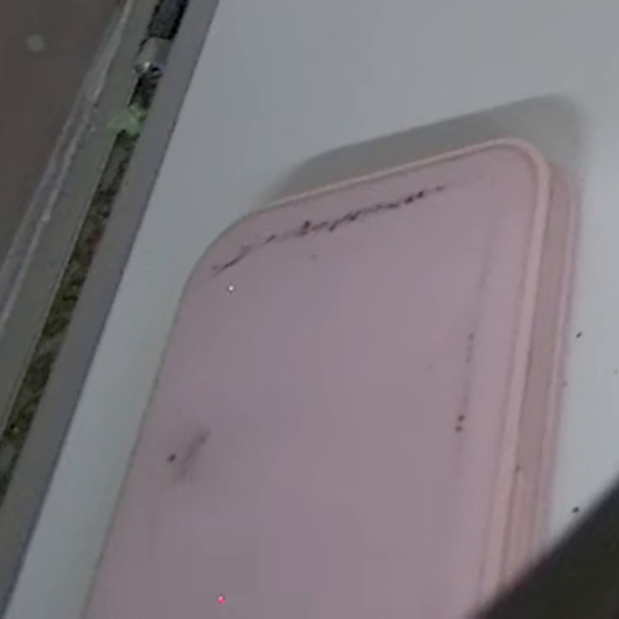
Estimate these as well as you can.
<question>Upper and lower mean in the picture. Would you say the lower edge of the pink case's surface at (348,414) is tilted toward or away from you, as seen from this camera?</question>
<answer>Toward.</answer>
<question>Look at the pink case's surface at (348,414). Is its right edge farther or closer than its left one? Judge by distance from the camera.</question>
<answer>Closer.</answer>
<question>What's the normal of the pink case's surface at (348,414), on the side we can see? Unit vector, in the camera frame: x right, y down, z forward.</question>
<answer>x=-0.47, y=-0.35, z=-0.81</answer>
